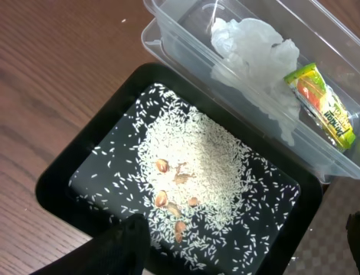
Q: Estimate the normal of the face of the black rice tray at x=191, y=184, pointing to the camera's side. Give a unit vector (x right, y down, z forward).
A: x=0.02, y=-0.13, z=-0.99
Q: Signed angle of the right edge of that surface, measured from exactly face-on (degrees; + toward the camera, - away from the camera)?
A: -4
